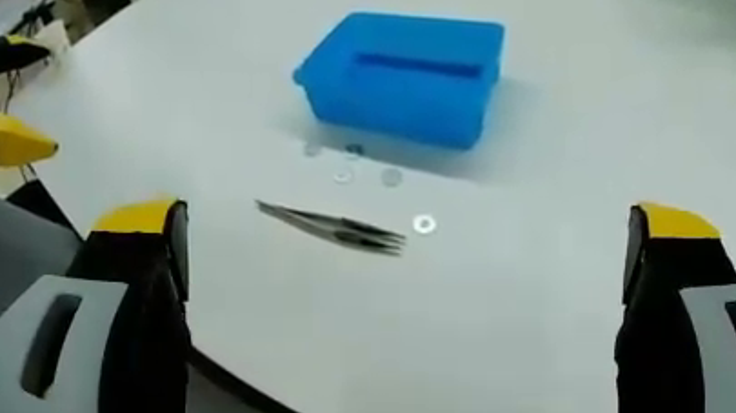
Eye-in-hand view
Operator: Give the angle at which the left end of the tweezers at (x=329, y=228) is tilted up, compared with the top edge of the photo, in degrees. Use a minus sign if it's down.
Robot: 16
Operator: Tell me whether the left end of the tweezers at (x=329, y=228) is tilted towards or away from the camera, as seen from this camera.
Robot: away from the camera
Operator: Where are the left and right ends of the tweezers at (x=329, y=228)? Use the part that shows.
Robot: (x=256, y=204) and (x=403, y=246)
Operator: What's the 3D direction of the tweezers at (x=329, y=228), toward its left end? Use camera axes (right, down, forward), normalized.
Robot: [-0.92, -0.20, 0.34]
